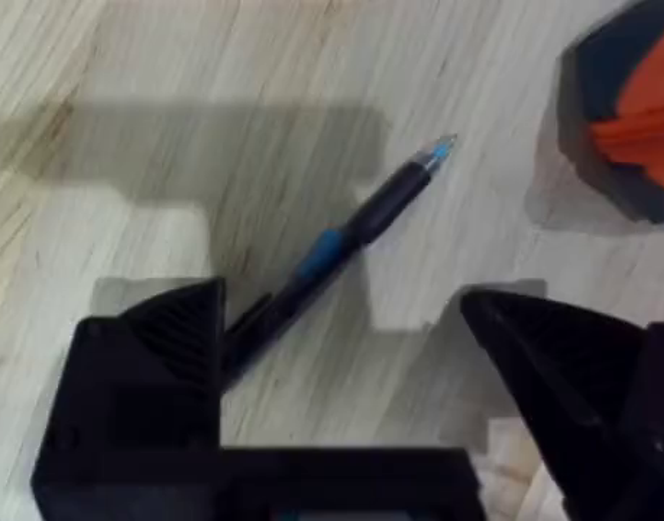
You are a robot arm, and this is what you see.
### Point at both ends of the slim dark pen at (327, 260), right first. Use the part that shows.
(454, 136) and (212, 373)

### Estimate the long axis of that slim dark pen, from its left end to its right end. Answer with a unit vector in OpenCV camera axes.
[0.71, -0.70, 0.09]

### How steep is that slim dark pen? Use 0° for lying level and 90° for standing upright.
1°

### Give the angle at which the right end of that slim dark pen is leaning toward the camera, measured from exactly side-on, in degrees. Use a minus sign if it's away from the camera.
-5

